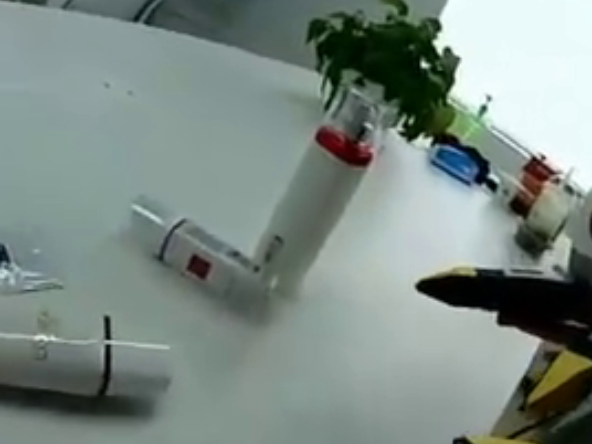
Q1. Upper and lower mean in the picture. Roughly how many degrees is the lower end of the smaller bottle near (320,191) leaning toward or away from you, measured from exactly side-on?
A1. away from me by 14°

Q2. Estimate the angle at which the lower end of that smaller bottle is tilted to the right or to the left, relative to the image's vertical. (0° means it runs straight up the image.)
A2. to the left by 29°

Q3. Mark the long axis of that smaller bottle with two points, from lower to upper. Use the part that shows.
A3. (266,285) and (370,96)

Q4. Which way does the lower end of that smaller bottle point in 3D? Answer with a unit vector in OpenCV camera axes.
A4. [-0.47, 0.83, 0.31]

